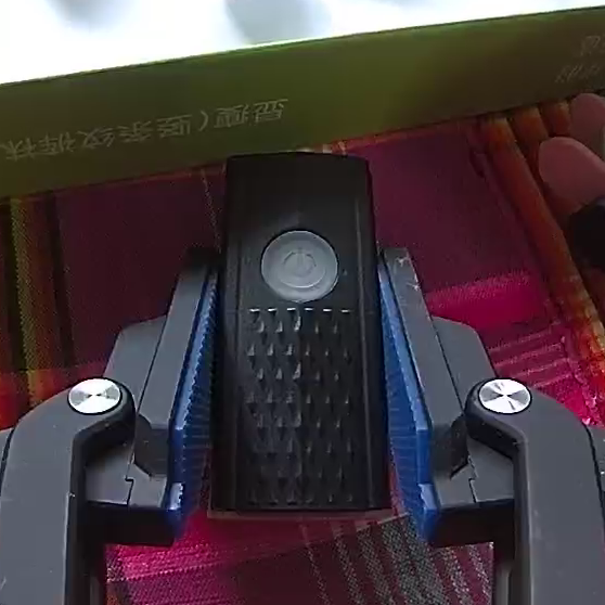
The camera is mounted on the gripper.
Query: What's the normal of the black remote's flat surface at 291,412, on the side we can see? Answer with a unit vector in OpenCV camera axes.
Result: x=0.05, y=-0.16, z=-0.99
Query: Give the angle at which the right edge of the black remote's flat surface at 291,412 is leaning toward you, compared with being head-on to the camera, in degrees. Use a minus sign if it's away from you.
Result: -2
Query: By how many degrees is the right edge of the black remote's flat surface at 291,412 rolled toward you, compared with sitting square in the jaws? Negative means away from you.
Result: -1
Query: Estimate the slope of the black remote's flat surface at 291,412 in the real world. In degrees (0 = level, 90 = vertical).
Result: 12 deg
